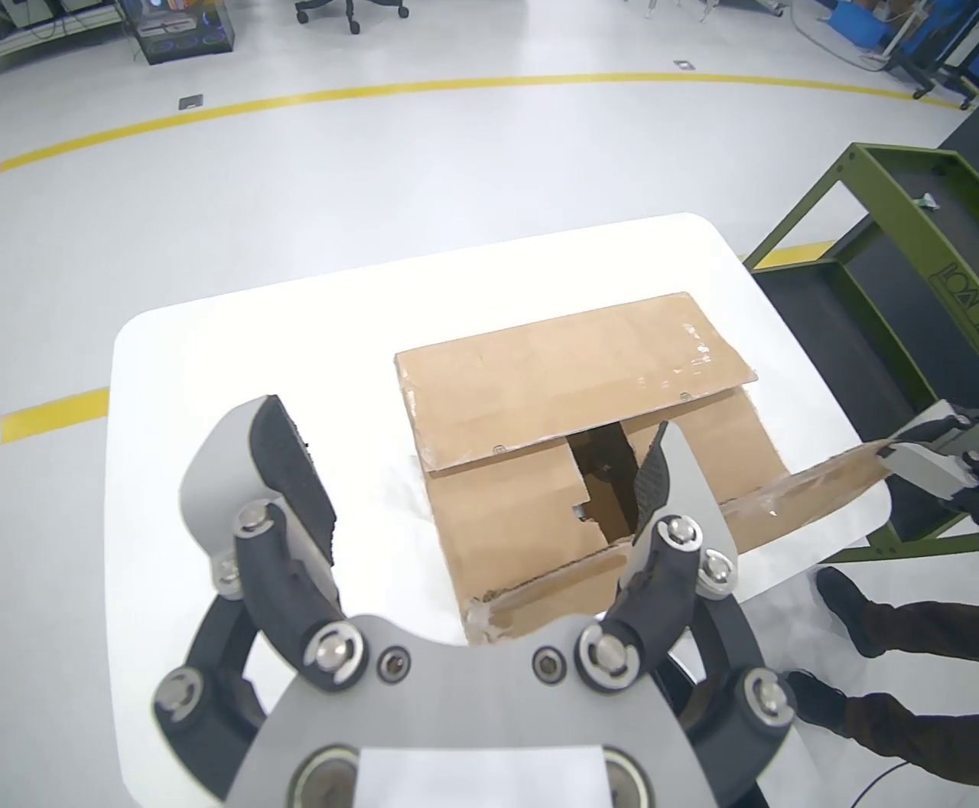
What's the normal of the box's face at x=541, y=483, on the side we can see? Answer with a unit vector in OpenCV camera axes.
x=0.13, y=-0.37, z=-0.92
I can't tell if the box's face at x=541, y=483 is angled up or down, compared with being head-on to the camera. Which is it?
Up.
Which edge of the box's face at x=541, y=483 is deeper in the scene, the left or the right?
The right edge.
